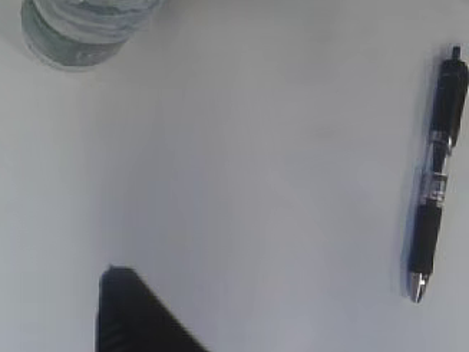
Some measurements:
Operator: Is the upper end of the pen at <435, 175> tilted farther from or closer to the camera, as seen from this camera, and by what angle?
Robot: 8 deg farther from the camera
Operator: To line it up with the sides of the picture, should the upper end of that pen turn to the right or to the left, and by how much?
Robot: Turn it 10 deg to the left
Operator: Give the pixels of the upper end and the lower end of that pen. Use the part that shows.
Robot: <459, 46> and <412, 301>
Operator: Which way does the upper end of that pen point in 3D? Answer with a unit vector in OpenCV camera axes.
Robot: x=0.20, y=-0.98, z=0.09
